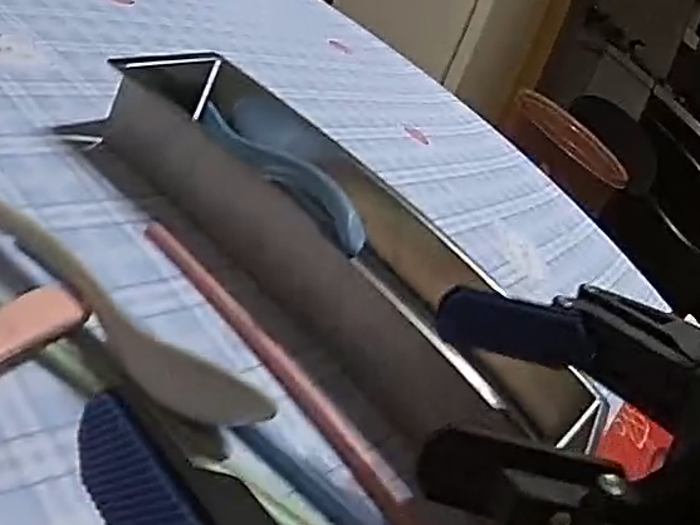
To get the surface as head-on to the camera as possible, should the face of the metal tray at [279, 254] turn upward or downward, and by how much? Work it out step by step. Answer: Normal (right, down, forward): x=-0.48, y=0.32, z=-0.82
Result: Turn it up by 22°
